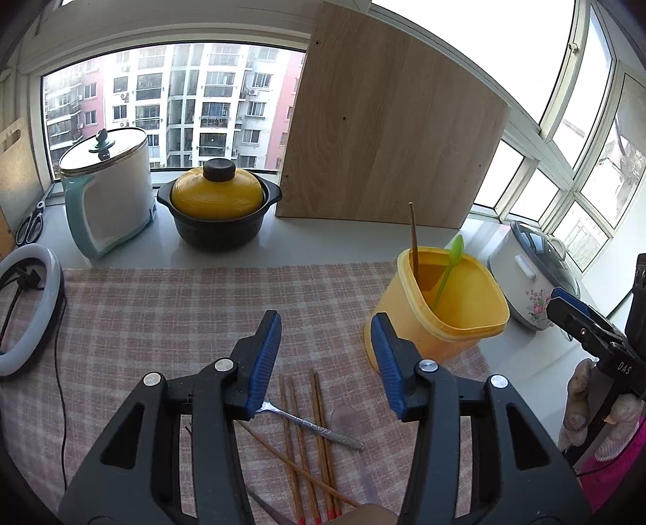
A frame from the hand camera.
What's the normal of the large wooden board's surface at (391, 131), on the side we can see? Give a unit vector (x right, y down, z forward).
(0.30, 0.64, -0.71)

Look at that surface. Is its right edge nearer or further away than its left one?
Further away

